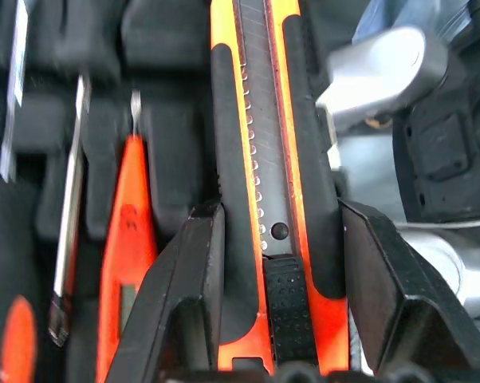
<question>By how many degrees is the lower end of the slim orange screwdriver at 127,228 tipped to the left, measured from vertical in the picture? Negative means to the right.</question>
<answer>7</answer>
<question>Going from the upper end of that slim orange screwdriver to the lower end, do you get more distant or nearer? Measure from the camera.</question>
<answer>Nearer.</answer>
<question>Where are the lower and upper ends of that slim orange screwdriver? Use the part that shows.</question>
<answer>110,381 and 143,92</answer>
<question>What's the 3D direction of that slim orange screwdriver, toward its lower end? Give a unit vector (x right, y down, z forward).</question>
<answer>x=0.00, y=0.95, z=-0.31</answer>
